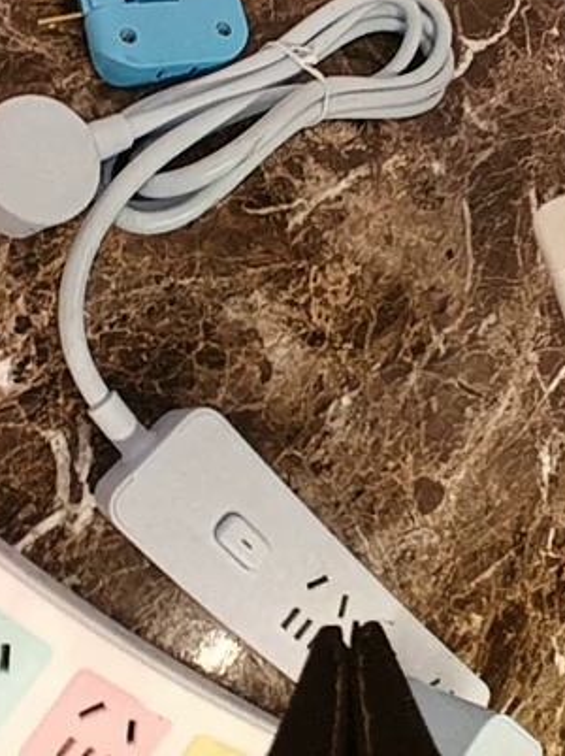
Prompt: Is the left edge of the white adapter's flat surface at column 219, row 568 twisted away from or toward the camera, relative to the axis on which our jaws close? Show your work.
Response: Normal (right, down, forward): [0.49, -0.04, -0.87]
Line between the fingertips: [0.99, -0.01, -0.10]
Result: Toward the camera

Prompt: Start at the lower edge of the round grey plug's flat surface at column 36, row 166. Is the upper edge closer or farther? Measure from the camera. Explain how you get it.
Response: Normal (right, down, forward): [0.65, -0.08, -0.75]
Result: Farther

